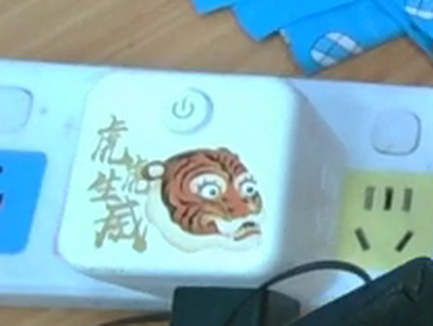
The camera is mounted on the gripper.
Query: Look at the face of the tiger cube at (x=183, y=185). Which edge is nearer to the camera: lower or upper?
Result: The lower edge
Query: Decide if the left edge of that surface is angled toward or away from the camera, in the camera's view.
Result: Away from the camera
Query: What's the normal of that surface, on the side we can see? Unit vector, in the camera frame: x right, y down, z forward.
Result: [-0.33, -0.27, -0.90]
